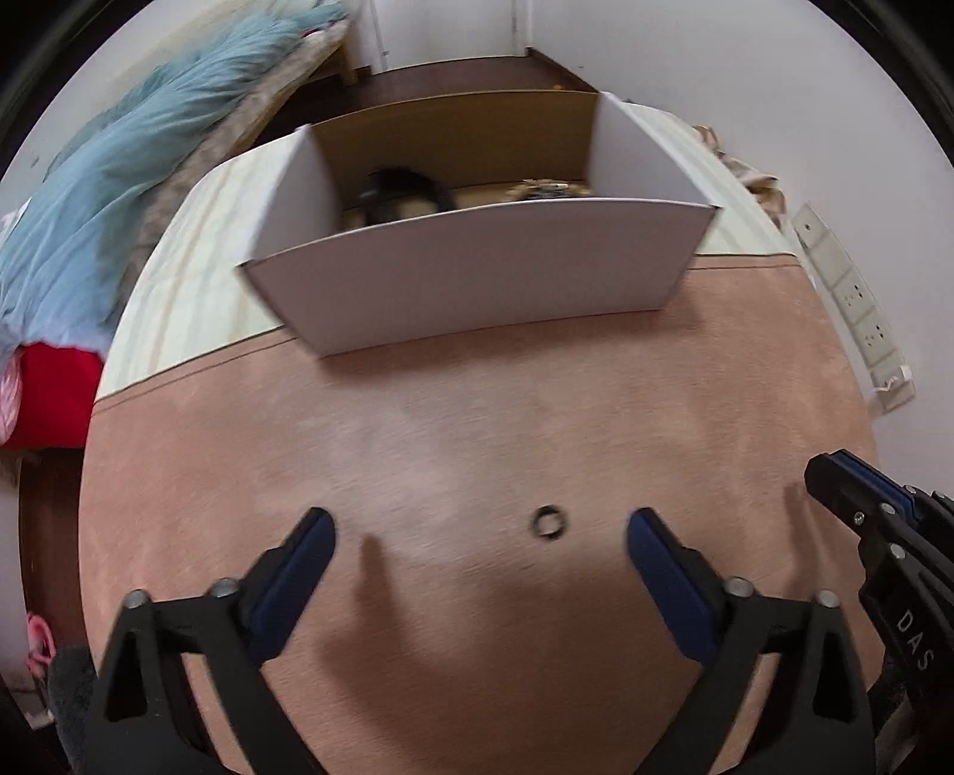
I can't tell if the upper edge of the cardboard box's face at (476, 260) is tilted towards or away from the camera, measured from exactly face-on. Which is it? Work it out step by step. Normal (right, down, forward): (0.15, 0.90, -0.40)
Result: Towards.
